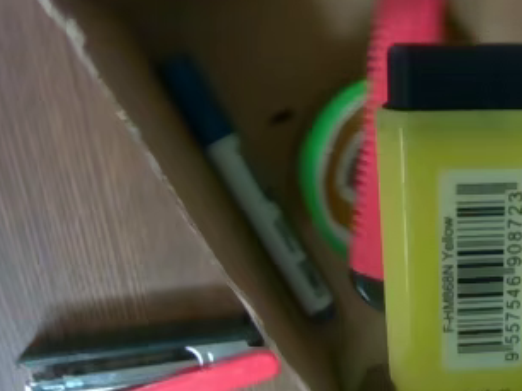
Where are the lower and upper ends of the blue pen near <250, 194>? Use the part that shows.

<327, 318> and <167, 59>

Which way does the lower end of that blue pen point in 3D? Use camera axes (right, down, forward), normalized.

[0.49, 0.85, 0.21]

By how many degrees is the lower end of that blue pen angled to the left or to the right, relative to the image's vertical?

32 degrees to the right

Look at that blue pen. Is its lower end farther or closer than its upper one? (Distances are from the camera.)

farther

